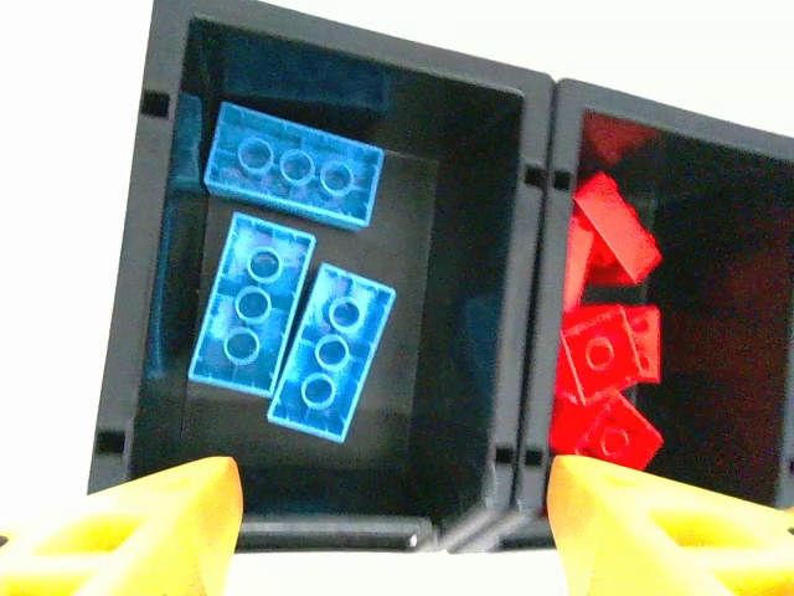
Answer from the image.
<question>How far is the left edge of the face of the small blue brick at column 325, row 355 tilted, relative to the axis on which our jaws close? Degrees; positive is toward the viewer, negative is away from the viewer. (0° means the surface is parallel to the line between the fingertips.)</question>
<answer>11</answer>
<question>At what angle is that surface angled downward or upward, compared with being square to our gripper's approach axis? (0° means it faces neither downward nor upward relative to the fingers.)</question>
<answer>Up by 26°</answer>
